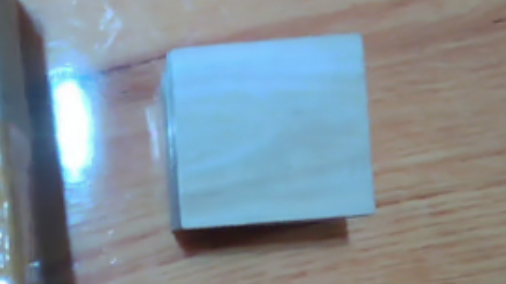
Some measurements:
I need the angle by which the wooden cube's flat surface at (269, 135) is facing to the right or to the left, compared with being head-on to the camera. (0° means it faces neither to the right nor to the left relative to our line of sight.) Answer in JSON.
{"direction": "right", "degrees": 12}
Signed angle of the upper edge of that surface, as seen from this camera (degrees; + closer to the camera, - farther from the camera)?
-7
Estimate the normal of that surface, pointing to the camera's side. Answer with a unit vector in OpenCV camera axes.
x=0.18, y=-0.11, z=-0.98
